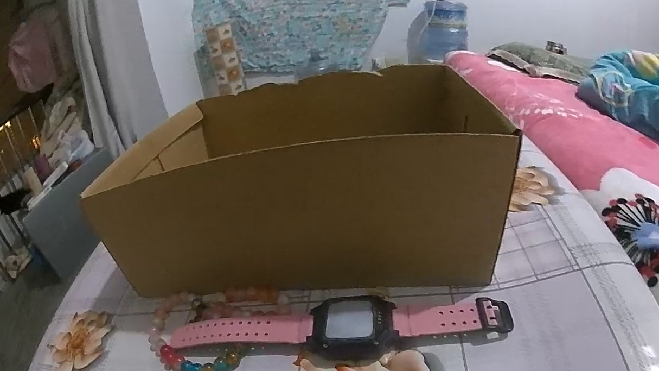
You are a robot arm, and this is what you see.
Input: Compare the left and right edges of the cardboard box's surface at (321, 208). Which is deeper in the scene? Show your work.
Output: Normal (right, down, forward): [-0.12, 0.54, -0.83]
Result: the left edge
